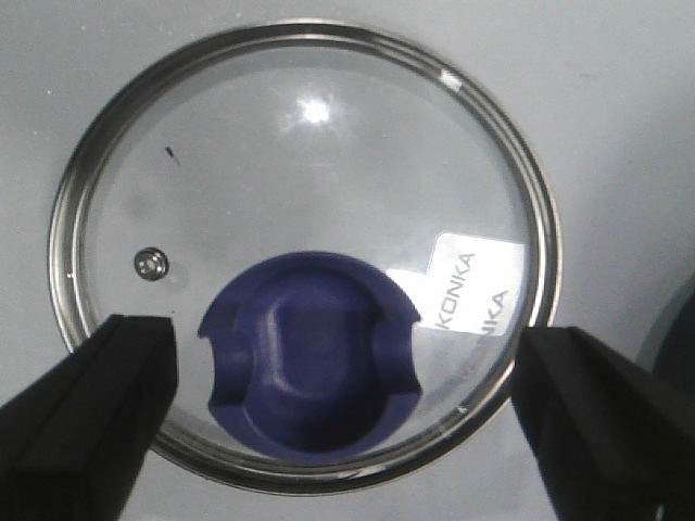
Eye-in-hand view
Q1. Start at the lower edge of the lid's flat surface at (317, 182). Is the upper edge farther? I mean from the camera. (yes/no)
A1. No

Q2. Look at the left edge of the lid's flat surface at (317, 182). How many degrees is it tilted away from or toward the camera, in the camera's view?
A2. Toward the camera by 2°

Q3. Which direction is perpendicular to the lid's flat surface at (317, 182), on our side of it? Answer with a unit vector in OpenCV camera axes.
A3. [0.08, 0.33, -0.94]

